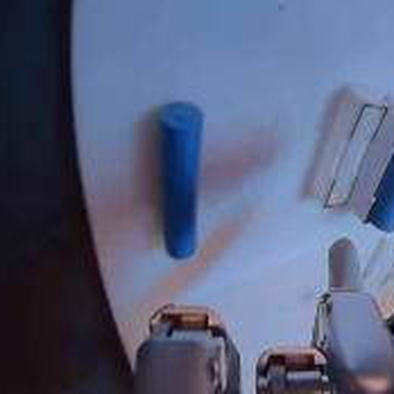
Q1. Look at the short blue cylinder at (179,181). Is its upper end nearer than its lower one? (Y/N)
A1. Y

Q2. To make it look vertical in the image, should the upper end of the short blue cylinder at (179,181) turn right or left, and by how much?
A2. Turn it 1° left

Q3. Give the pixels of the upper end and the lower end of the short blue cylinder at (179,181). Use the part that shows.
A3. (183,102) and (181,259)

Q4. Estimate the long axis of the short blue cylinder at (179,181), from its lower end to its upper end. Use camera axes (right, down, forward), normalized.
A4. (0.02, -0.79, -0.62)

